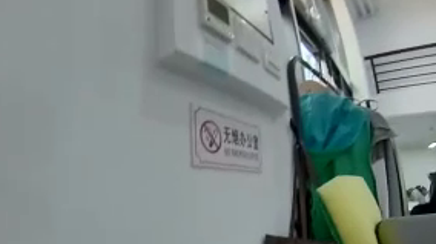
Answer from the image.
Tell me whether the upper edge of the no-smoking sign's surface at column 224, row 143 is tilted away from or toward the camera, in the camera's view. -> away from the camera
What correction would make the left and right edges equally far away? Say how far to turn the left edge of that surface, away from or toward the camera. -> turn it away from the camera by 54 degrees
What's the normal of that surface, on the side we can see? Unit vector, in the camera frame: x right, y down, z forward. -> (0.78, -0.21, -0.59)
